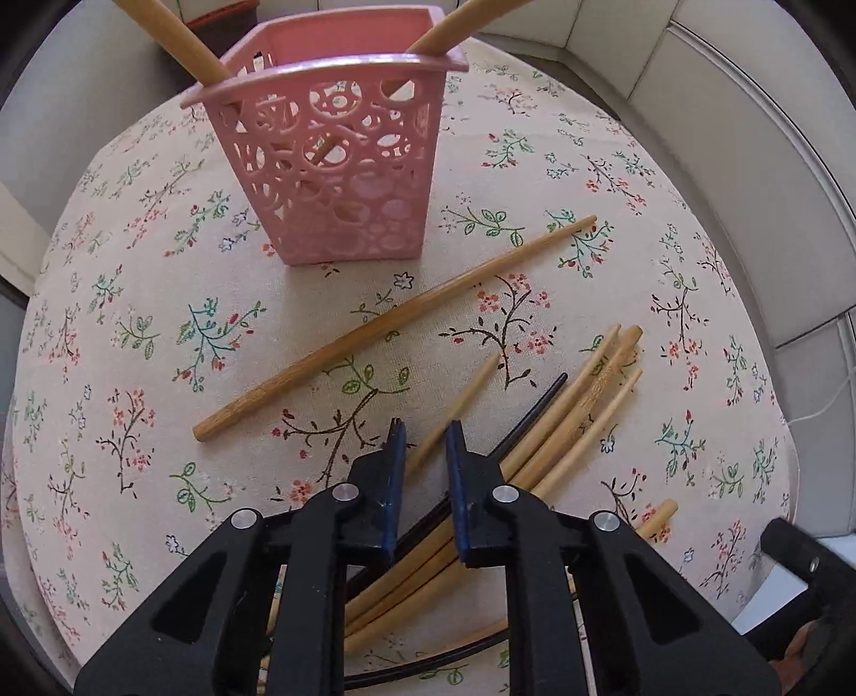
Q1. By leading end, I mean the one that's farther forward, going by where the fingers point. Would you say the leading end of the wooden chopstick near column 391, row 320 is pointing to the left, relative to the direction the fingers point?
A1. no

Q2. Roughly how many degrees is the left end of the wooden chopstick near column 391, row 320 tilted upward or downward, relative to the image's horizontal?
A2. downward by 29°

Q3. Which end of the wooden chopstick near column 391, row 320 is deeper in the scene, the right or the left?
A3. the right end

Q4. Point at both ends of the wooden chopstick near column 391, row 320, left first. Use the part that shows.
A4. column 194, row 436 and column 596, row 217

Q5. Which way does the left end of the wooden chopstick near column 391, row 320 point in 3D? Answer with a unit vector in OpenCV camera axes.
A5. [-0.84, 0.48, -0.25]

